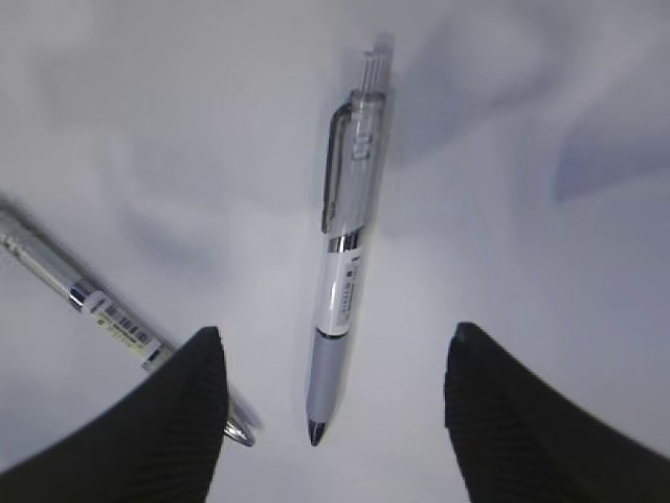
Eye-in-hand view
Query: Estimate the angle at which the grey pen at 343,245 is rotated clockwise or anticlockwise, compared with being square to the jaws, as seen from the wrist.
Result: 6° clockwise
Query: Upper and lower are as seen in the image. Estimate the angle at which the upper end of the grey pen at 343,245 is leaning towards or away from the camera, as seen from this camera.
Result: 28° towards the camera
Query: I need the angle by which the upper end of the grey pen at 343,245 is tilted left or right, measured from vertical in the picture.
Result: 7° right
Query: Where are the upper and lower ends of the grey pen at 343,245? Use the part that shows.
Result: 367,48 and 318,446
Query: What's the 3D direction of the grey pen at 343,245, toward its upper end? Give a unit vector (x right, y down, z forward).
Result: x=0.11, y=-0.90, z=-0.42
